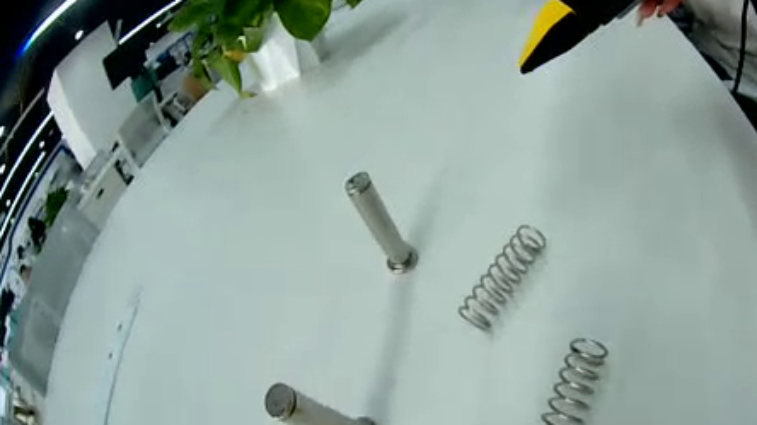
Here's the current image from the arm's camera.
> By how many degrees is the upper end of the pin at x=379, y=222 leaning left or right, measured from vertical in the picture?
left by 31 degrees
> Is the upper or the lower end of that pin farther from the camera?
lower
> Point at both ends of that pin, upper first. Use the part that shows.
x=352, y=176 and x=407, y=268
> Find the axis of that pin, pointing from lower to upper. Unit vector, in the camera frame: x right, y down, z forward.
x=-0.40, y=-0.67, z=-0.63
